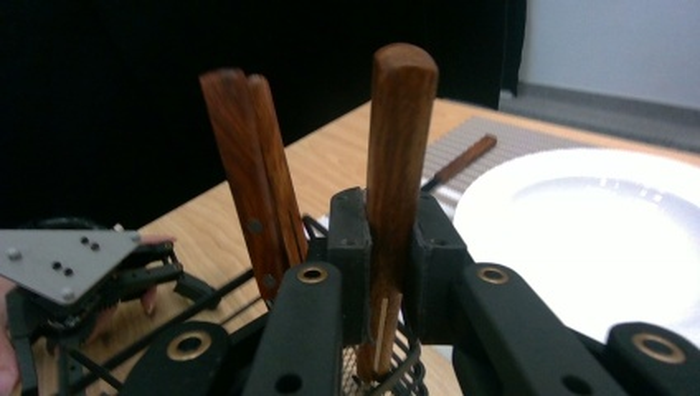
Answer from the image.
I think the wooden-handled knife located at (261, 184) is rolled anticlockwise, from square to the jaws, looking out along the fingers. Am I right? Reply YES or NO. YES
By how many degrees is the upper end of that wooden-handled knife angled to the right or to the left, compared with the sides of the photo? 15° to the left
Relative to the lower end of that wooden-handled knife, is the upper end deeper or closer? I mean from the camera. Closer
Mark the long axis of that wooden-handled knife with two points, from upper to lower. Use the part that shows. (230, 68) and (291, 293)
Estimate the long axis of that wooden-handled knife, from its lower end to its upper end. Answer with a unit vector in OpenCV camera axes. (-0.19, -0.94, -0.27)
